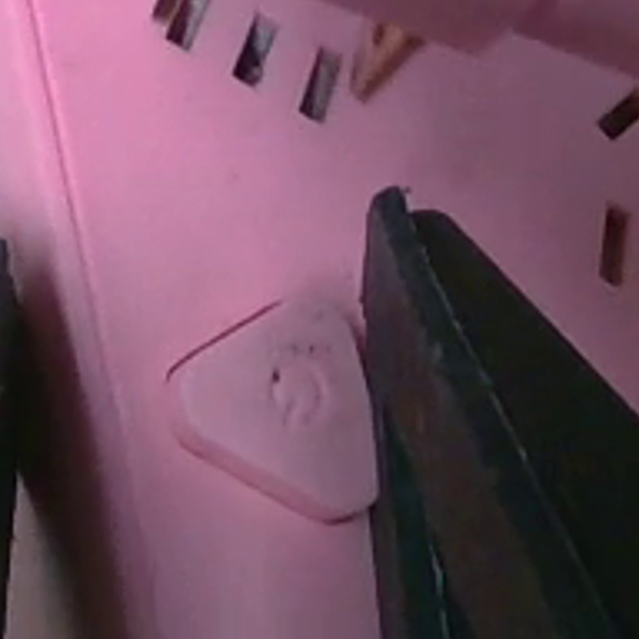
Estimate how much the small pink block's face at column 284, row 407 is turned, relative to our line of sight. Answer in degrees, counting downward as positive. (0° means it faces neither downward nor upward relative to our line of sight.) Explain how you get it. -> Normal (right, down, forward): (0.41, -0.15, -0.90)
Result: -6
